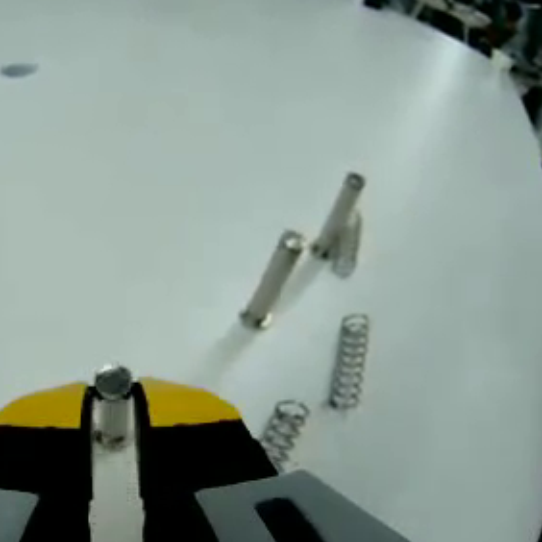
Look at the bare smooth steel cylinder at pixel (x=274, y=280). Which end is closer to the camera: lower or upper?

The upper end

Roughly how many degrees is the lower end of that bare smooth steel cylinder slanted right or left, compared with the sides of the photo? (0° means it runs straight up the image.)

25 degrees left

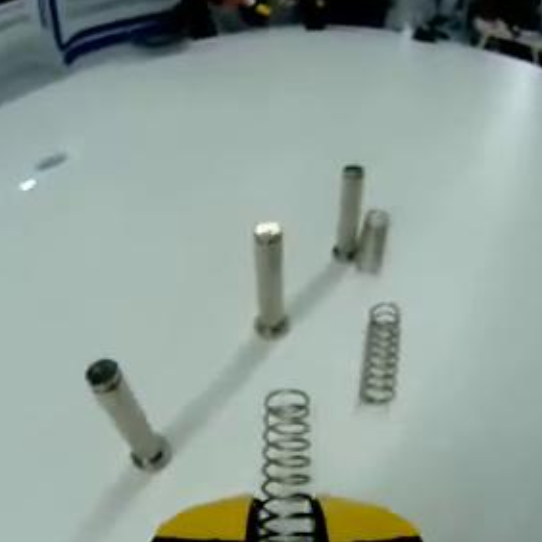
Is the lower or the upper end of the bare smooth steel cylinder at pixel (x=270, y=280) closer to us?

The upper end

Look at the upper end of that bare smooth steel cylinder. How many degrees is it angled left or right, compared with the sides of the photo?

3 degrees left

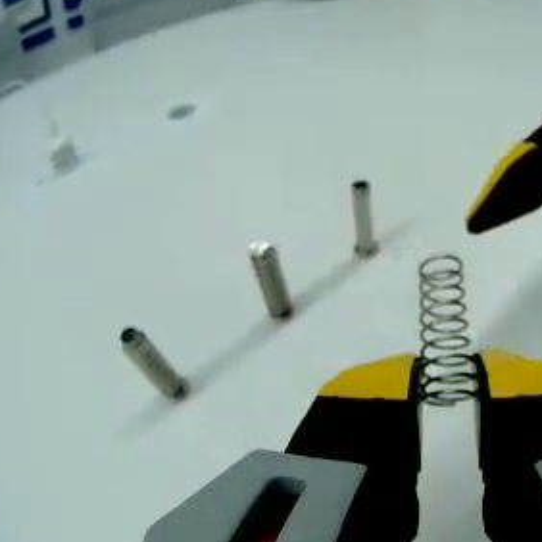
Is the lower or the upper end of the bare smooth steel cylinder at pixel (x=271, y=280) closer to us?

The upper end

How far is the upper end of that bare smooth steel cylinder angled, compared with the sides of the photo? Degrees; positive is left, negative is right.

18

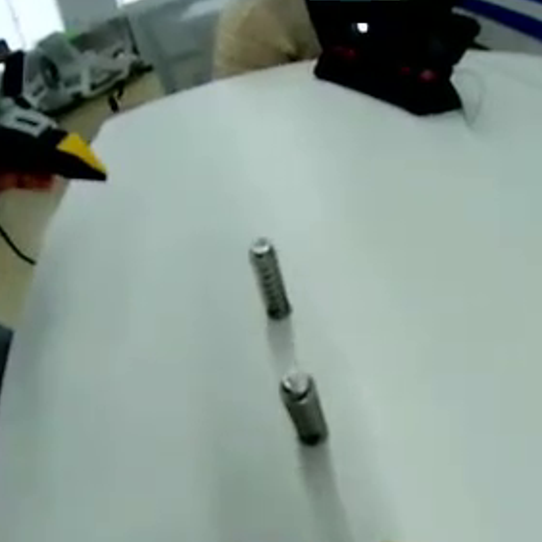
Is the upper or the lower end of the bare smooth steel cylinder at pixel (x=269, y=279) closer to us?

The upper end

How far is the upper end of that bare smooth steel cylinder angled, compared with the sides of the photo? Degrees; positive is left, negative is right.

16

